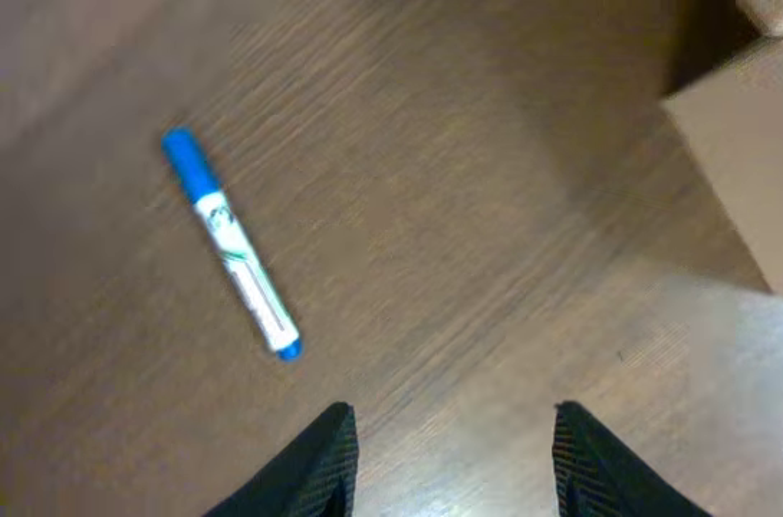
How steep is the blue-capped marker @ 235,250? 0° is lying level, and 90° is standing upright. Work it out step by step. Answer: Ends: upper 171,130; lower 294,359
Axis, lower to upper (right, down, forward): x=-0.45, y=-0.89, z=-0.03
Up: x=-0.15, y=0.12, z=-0.98
Result: 1 deg
